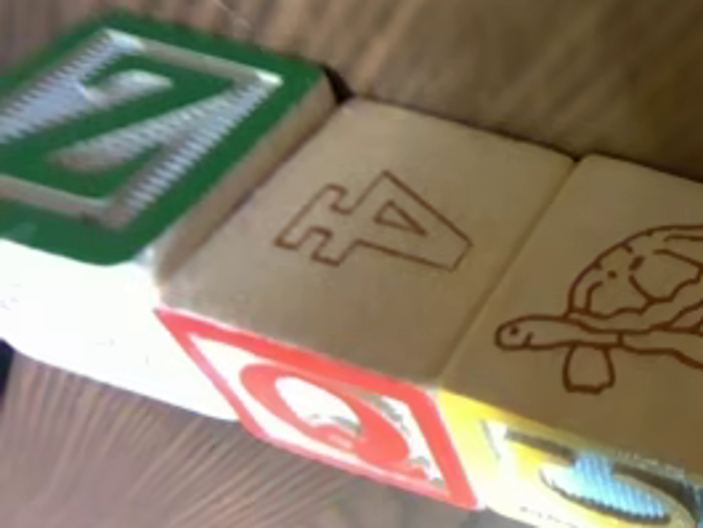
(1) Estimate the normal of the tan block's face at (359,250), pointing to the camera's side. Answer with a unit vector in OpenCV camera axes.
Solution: [-0.31, -0.54, -0.79]
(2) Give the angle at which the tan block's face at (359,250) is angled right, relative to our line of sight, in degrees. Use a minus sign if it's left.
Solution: -21
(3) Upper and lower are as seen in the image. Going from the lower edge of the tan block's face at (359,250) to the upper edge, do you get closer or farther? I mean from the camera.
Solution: Farther
